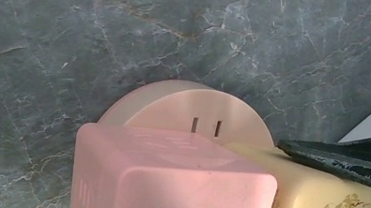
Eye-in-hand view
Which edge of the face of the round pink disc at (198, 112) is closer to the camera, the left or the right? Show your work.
Normal (right, down, forward): x=0.36, y=0.14, z=-0.92
Result: left

